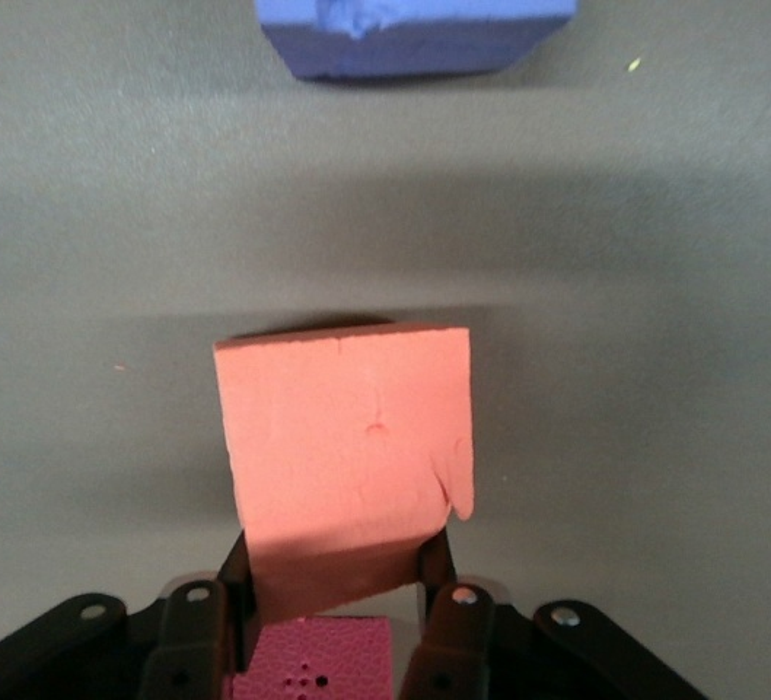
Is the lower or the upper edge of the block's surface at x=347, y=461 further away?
Lower
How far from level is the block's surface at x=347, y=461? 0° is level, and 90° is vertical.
15 degrees
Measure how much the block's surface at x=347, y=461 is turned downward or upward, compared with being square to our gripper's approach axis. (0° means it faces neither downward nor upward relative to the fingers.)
Down by 5 degrees
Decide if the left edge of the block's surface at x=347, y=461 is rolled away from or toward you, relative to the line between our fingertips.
Toward
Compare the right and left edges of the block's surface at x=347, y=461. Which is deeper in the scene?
Right
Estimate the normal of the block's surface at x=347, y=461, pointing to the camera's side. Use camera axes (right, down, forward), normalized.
x=0.25, y=0.15, z=-0.95
